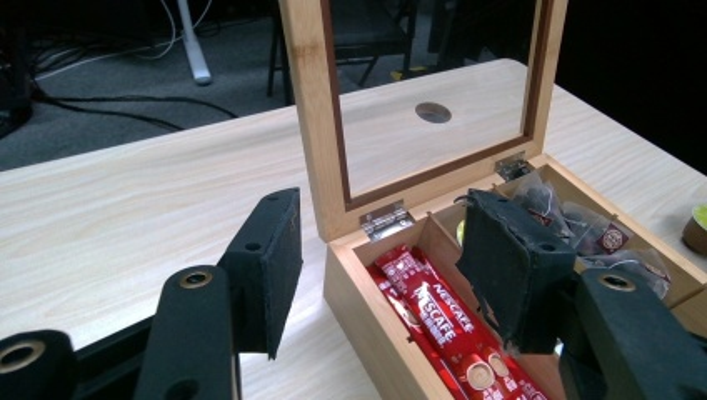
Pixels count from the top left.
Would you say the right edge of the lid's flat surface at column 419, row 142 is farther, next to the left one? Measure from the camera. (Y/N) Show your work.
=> Normal (right, down, forward): (0.54, 0.28, -0.79)
Result: Y
